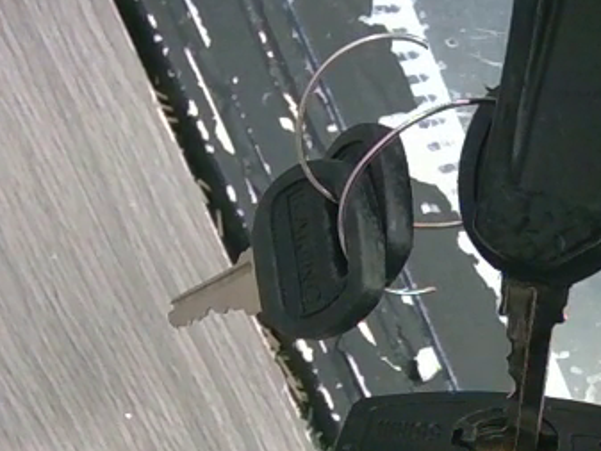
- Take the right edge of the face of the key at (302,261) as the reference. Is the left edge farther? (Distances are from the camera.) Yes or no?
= yes
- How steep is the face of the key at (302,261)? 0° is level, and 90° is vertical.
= 62 deg
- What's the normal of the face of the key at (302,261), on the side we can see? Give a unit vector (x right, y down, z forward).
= [-0.55, -0.02, -0.83]
